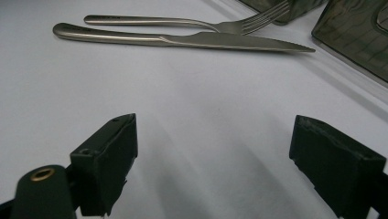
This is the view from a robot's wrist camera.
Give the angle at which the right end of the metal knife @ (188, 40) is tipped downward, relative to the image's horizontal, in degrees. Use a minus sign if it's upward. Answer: 2
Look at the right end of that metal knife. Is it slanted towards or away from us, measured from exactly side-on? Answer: towards us
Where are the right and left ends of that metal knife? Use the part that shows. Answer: (315, 46) and (54, 35)
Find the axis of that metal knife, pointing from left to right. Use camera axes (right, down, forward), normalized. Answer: x=0.99, y=0.07, z=-0.08
